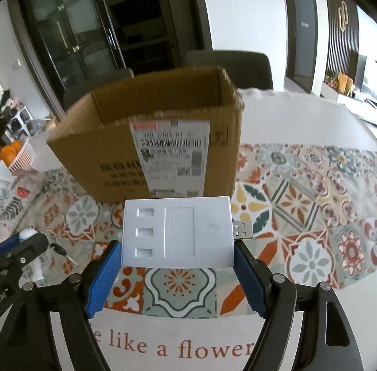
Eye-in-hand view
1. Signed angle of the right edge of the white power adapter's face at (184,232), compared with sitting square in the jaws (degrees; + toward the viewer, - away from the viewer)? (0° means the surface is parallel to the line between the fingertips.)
7
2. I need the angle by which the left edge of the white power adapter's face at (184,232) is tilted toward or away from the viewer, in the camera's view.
away by 4°
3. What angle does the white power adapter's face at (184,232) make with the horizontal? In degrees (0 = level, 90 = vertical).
15°
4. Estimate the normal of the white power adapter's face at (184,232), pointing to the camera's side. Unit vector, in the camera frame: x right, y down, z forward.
x=-0.05, y=-0.38, z=-0.92
